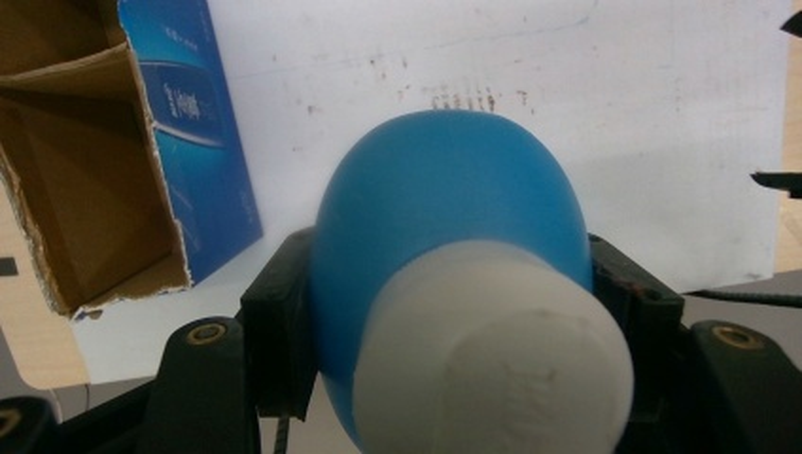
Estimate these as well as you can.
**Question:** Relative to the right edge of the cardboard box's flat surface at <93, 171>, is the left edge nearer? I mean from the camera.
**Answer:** Yes

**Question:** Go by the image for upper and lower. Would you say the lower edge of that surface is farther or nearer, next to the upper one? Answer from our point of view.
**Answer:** Nearer

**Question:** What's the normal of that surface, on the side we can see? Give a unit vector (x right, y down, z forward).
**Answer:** [0.98, -0.20, 0.02]

